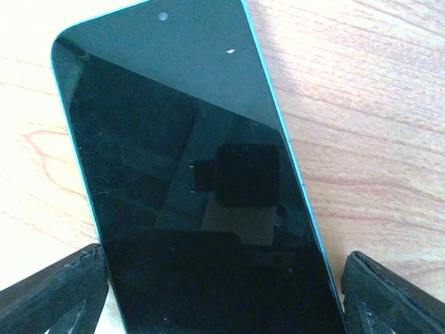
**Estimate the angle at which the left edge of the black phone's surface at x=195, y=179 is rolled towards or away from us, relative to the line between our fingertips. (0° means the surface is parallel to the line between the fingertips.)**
1° towards

